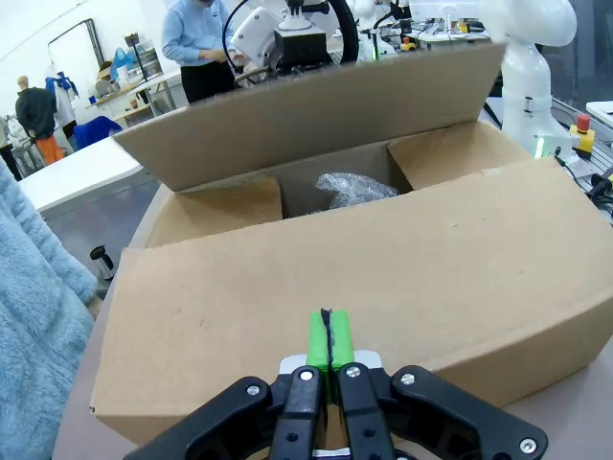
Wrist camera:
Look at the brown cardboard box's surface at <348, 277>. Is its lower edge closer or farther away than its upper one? closer
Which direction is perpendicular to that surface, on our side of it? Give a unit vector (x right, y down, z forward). (-0.19, -0.68, -0.70)
